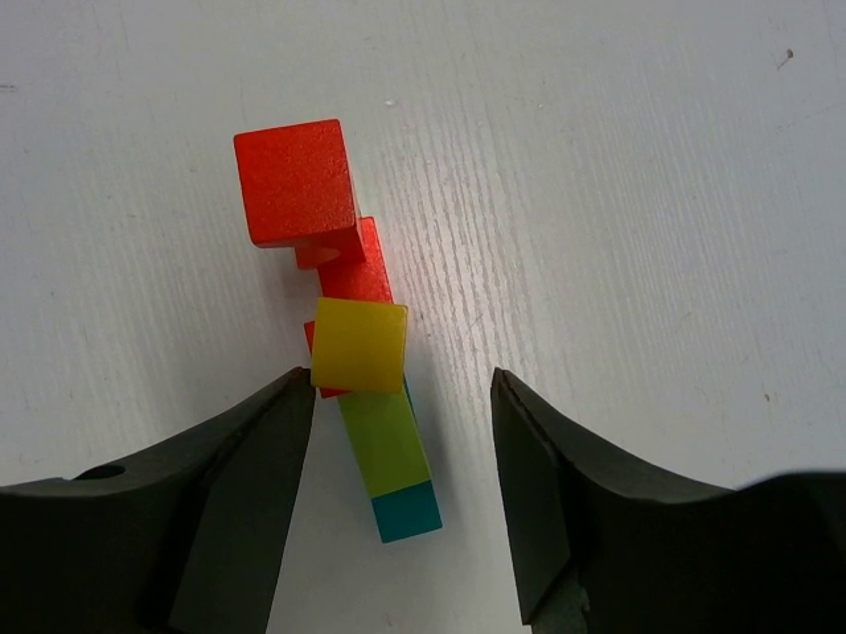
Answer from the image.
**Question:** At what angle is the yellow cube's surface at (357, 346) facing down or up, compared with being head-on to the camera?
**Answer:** 1 deg up

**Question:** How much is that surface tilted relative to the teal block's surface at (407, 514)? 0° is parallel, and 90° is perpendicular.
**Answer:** 8 deg

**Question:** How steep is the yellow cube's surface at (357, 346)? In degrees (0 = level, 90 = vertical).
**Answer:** 4 deg

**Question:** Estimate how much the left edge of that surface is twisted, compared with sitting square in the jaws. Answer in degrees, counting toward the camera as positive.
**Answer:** 3

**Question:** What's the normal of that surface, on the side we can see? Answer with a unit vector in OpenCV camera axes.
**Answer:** (0.04, -0.07, -1.00)

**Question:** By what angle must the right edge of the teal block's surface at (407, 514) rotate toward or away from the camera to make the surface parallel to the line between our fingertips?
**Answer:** turn it 6 deg toward the camera

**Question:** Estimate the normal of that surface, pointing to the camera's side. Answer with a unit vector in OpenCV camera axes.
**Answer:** (0.10, 0.06, -0.99)

